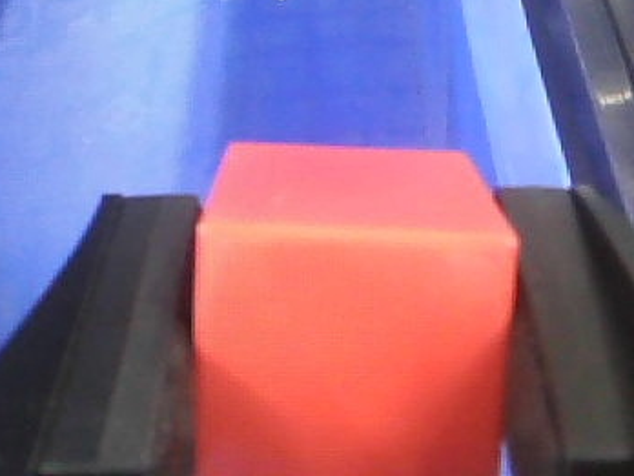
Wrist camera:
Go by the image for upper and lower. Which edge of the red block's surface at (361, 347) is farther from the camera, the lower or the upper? Lower.
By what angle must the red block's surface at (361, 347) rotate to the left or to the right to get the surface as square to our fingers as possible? 0 degrees.
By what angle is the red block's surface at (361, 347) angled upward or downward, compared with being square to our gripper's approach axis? Up by 12 degrees.
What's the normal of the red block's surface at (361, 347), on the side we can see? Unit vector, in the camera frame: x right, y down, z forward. [-0.01, 0.39, -0.92]
